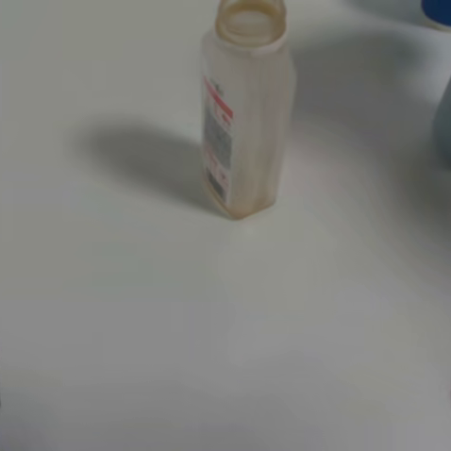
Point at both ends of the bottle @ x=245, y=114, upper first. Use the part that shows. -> x=249, y=0 and x=242, y=218
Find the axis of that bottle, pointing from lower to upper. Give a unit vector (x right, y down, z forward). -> [0.00, -0.63, -0.78]
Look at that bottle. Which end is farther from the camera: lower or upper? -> lower
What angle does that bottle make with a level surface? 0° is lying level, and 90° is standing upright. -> 88 degrees
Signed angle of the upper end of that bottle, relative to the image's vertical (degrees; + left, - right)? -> -2
